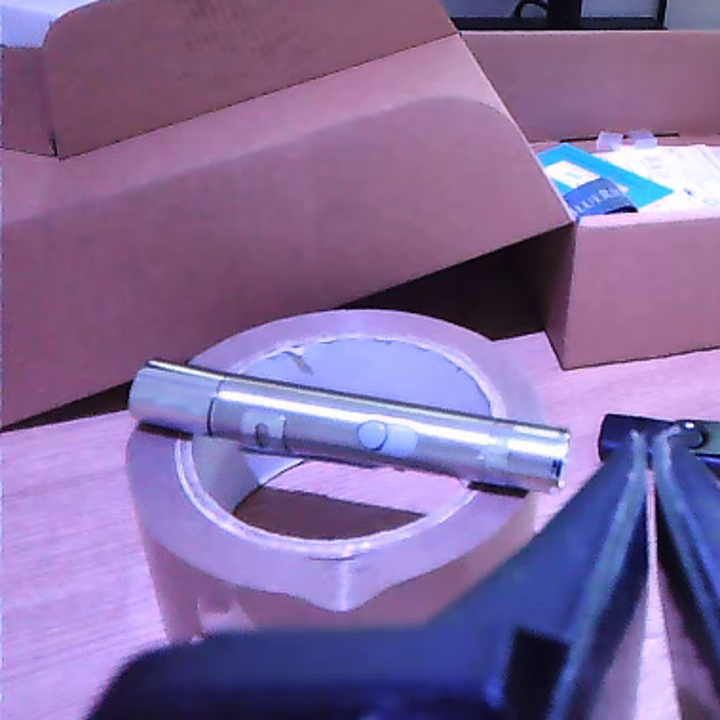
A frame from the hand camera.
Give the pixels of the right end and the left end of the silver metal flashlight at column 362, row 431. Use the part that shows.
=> column 566, row 465 and column 130, row 391
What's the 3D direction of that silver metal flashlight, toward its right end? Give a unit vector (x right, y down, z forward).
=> x=0.94, y=0.18, z=-0.27
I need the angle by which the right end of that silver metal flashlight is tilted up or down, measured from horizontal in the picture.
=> 10° down.
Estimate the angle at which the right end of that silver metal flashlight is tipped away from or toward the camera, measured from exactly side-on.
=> 15° toward.
